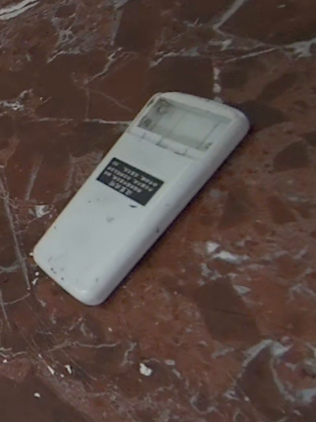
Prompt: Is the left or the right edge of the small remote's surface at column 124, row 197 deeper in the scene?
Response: left

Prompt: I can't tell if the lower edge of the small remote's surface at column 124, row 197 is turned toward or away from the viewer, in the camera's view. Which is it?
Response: toward

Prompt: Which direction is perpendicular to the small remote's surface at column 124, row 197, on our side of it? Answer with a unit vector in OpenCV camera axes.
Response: [-0.40, -0.41, -0.82]

